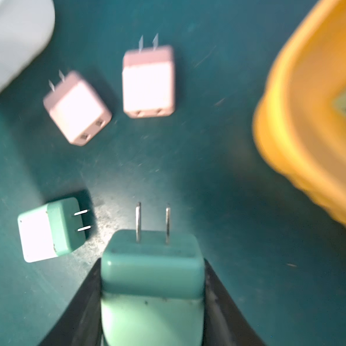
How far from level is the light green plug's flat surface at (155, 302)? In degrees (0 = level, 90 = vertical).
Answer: 8°
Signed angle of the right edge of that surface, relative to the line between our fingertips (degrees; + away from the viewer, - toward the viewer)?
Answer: -5
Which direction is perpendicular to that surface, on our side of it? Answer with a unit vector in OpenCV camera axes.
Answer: x=0.06, y=0.05, z=-1.00
